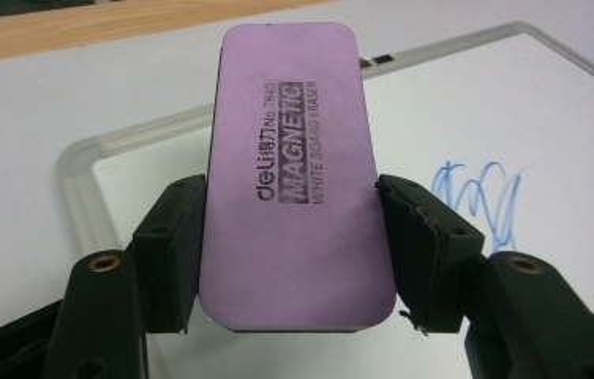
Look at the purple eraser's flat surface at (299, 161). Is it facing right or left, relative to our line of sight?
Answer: Right
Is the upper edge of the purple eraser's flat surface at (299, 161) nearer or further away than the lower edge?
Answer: Further away
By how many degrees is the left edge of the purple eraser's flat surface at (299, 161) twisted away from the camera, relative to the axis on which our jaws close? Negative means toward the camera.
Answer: -1
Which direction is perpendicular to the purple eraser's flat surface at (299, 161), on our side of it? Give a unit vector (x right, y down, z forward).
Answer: x=0.12, y=-0.39, z=-0.91
